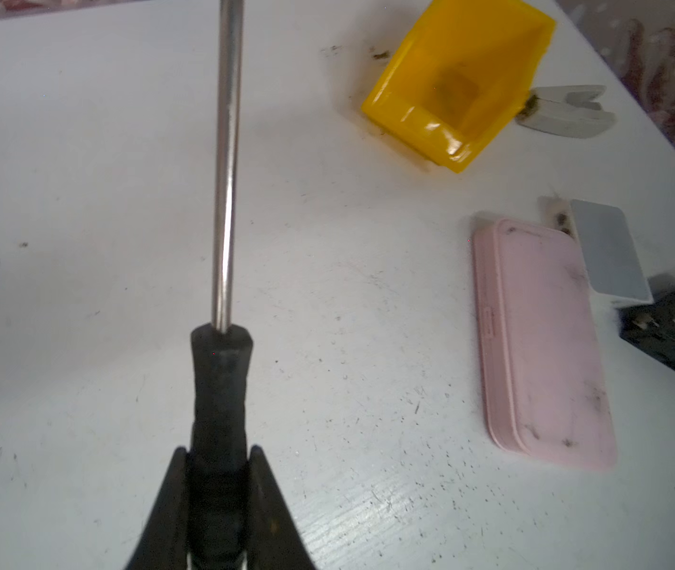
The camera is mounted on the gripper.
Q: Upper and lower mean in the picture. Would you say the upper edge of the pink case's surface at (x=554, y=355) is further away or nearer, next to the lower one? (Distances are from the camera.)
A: Further away.
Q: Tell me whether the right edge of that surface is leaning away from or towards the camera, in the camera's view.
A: Away.
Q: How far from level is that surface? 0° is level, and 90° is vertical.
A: 2°.
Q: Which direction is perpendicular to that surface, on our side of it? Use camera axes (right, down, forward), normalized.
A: (0.41, -0.30, -0.86)
